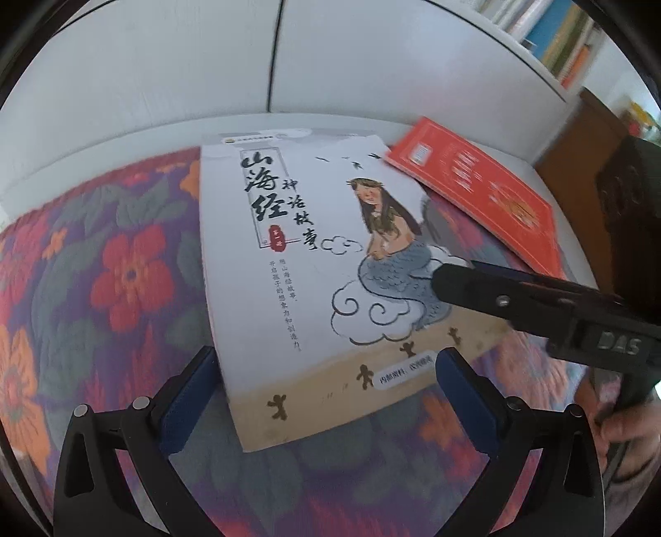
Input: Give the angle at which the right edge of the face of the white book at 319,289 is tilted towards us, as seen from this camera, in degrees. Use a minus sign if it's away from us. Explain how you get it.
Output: Normal (right, down, forward): [0.20, -0.47, -0.86]
Result: -10
